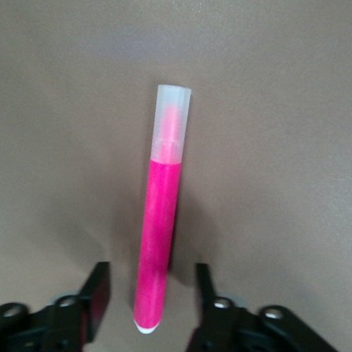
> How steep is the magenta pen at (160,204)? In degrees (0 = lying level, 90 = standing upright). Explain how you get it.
Ends: lower (146,333); upper (173,85)
Axis, upper to lower (right, down, forward): (-0.11, 0.98, 0.17)
Up: (-0.08, 0.22, -0.97)
Result: 3°
